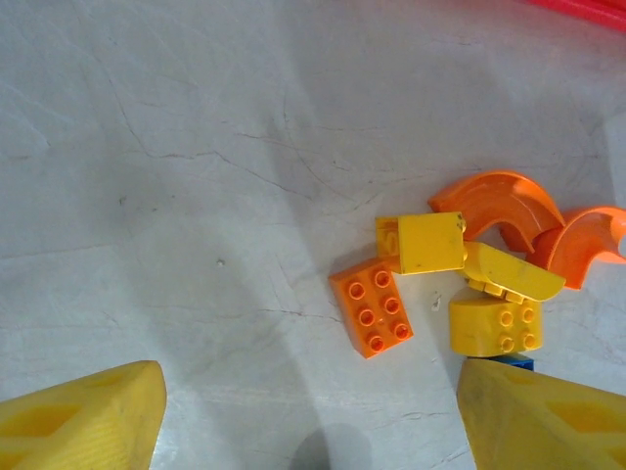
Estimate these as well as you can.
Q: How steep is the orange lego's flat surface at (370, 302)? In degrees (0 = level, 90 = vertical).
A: 1°
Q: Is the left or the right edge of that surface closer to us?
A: Left
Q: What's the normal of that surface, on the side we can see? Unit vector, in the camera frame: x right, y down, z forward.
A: x=0.23, y=0.01, z=-0.97
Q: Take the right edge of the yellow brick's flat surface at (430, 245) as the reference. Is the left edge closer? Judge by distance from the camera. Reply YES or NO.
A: YES
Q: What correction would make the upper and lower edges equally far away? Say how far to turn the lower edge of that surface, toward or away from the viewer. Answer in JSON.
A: {"turn": "toward", "degrees": 2}
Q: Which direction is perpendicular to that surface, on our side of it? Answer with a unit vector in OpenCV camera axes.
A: x=0.22, y=0.00, z=-0.98
